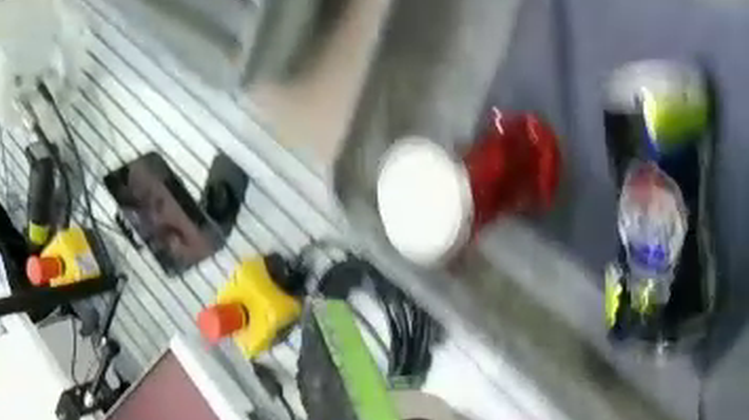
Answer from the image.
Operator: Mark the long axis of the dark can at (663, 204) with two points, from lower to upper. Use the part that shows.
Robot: (660, 349) and (652, 60)
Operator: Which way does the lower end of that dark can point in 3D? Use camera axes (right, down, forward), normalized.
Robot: [0.09, 0.98, 0.17]
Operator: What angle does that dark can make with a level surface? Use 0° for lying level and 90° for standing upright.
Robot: 2°.
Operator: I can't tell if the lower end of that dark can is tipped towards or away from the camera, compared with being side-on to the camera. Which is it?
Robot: Away.
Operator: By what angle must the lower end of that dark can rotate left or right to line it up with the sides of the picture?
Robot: Turn it 2° left.
